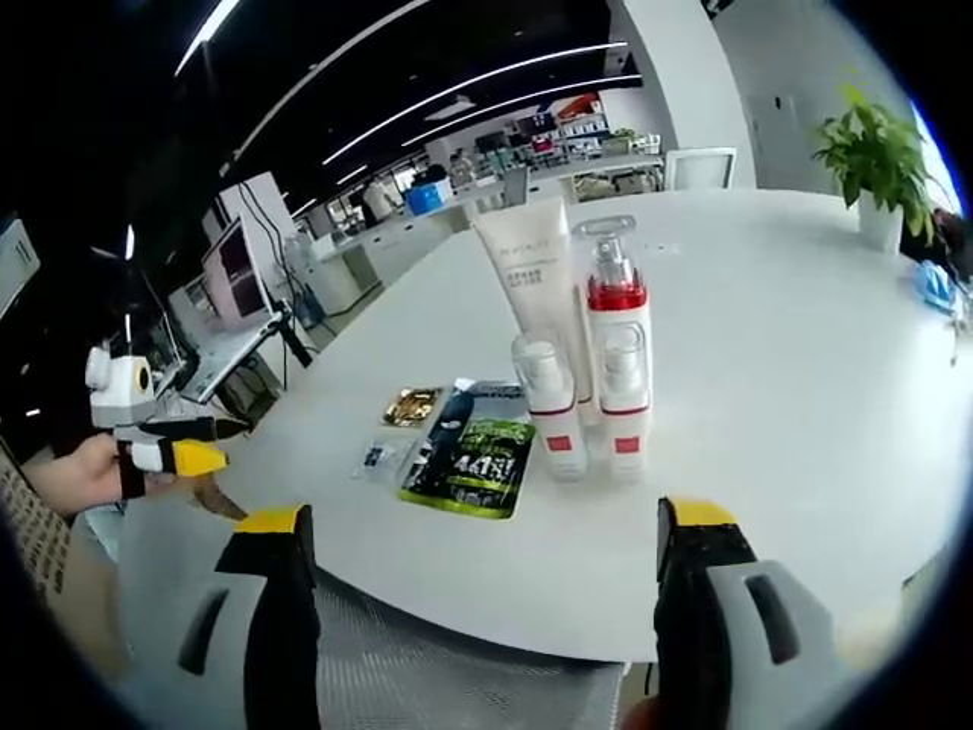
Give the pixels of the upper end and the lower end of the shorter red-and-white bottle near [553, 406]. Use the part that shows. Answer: [531, 331] and [573, 481]
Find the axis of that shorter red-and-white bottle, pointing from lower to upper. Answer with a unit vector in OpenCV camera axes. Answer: (-0.33, -0.82, -0.46)
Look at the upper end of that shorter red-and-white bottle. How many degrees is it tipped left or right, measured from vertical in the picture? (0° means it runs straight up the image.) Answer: left by 16 degrees
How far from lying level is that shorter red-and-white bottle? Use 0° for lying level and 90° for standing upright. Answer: 84 degrees
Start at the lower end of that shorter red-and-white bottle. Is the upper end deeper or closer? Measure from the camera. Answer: closer
